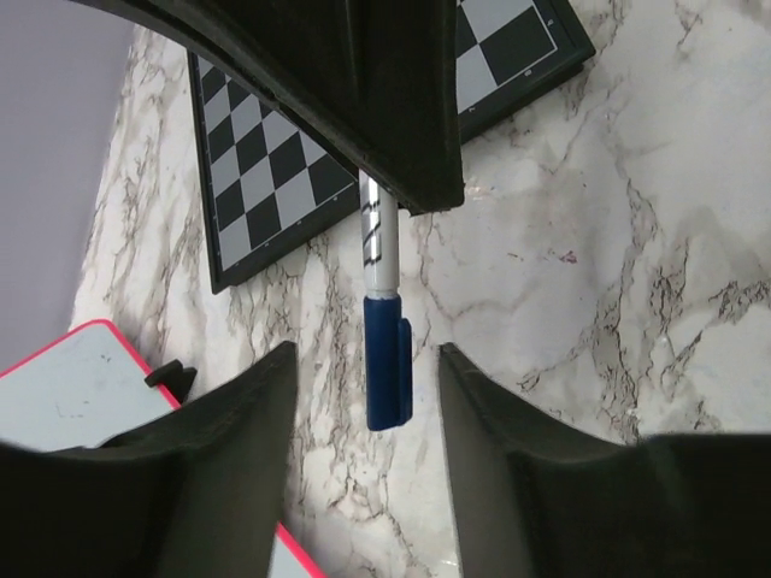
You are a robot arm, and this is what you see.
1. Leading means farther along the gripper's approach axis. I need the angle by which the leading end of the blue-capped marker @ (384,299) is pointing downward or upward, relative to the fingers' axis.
Upward by 46 degrees
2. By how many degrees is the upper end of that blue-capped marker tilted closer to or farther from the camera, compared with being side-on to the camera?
Closer to the camera by 7 degrees
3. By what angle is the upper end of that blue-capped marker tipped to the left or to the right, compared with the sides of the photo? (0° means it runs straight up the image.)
To the left by 5 degrees
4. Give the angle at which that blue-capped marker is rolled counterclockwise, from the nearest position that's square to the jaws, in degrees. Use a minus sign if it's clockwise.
7
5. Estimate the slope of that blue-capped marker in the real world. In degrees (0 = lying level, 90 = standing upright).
18 degrees
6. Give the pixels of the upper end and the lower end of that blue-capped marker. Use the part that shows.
(372,170) and (396,429)
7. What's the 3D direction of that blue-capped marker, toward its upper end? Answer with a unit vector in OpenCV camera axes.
[-0.09, -0.99, -0.09]
